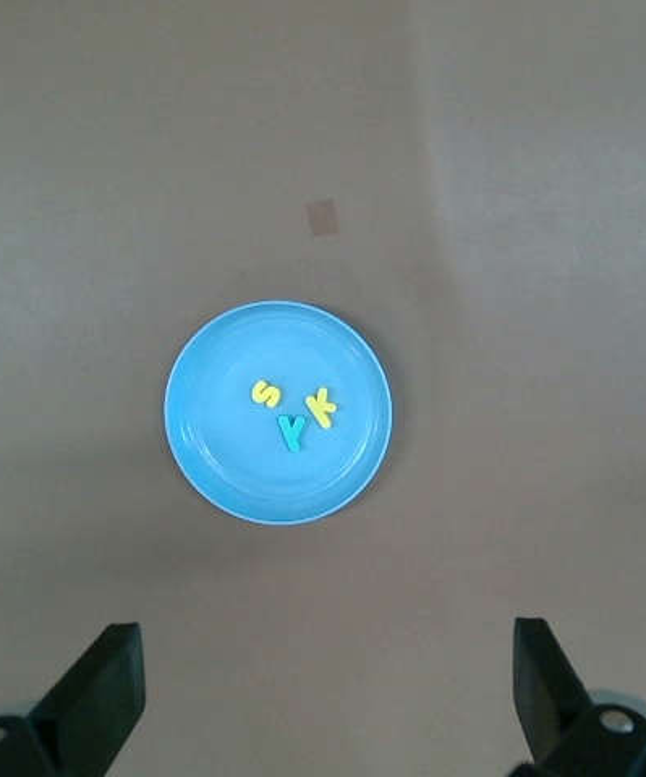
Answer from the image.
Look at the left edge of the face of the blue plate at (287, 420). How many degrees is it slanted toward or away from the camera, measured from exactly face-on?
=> away by 7°
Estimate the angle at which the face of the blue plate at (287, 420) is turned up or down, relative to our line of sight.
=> down by 9°
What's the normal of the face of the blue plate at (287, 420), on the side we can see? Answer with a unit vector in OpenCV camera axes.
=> x=-0.06, y=0.11, z=-0.99
